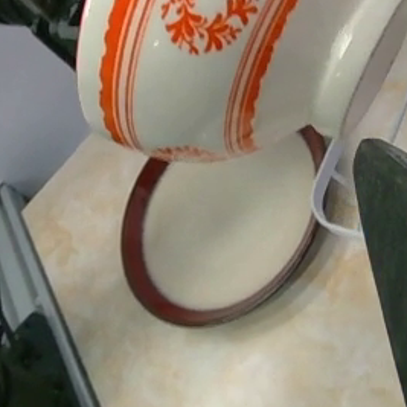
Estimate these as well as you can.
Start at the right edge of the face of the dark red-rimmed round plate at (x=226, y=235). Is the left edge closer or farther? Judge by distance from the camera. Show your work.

Normal (right, down, forward): (-0.60, -0.39, -0.70)
Result: farther

